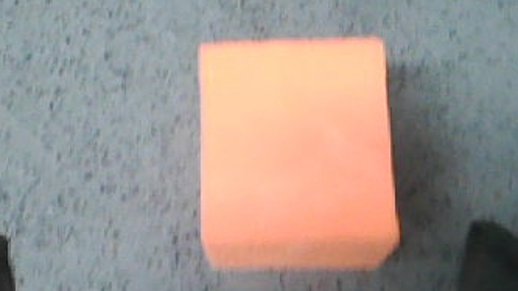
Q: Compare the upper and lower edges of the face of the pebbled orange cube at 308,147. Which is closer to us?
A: lower
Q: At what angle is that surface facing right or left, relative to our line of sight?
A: 4° right
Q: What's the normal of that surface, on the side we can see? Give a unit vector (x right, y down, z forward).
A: [0.00, -0.29, -0.96]
